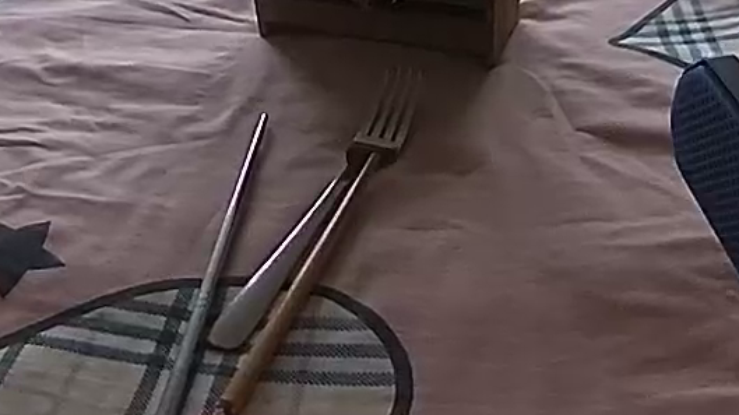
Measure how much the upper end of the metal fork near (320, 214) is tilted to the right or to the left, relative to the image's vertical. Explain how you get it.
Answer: Ends: upper (425, 75); lower (211, 346)
Result: right by 38 deg
